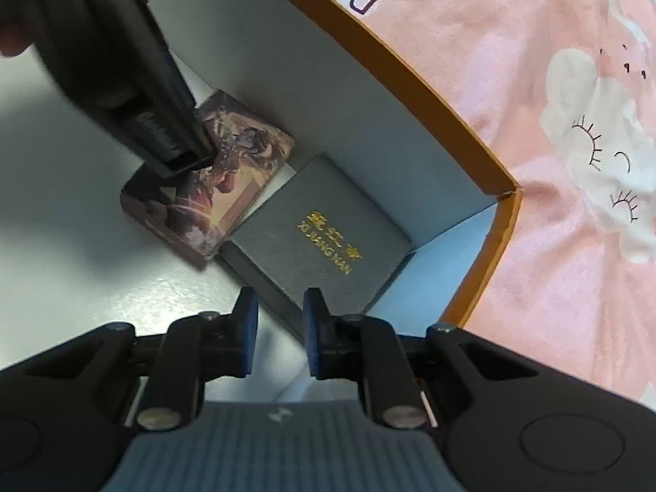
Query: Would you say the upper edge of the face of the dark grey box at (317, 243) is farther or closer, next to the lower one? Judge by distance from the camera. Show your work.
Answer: Normal (right, down, forward): (0.35, -0.29, -0.89)
Result: Farther.
